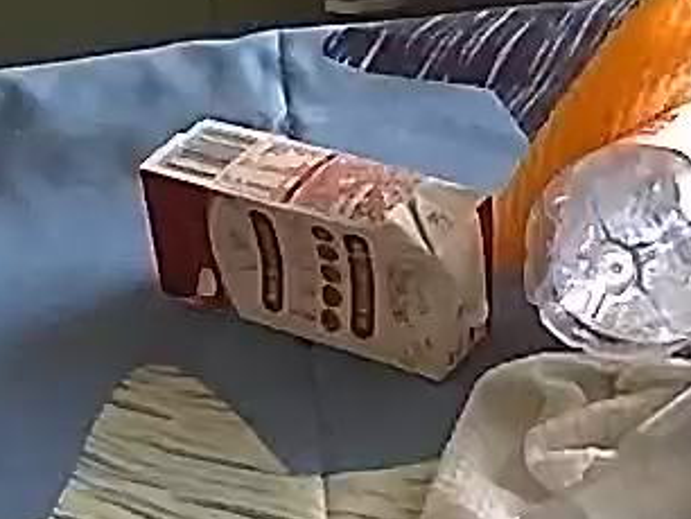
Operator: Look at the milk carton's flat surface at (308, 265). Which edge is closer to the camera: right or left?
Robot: the right edge
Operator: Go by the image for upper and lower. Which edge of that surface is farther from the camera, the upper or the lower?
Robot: the lower edge
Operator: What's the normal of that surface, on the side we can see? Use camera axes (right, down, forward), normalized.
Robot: [-0.48, 0.55, -0.69]
